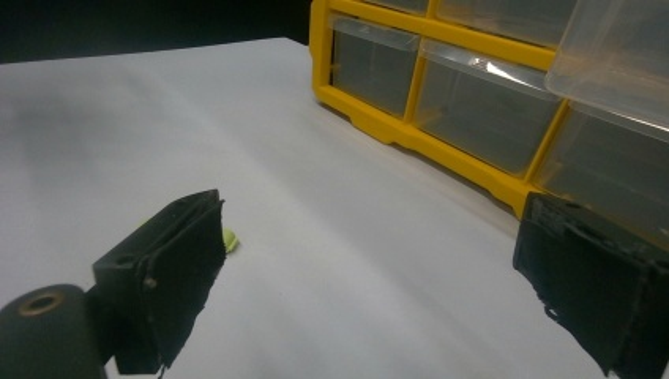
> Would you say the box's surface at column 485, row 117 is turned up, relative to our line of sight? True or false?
False
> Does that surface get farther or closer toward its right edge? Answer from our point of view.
Closer
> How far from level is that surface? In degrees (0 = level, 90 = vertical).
87°
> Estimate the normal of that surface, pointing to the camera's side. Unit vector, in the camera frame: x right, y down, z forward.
(-0.76, 0.37, -0.52)
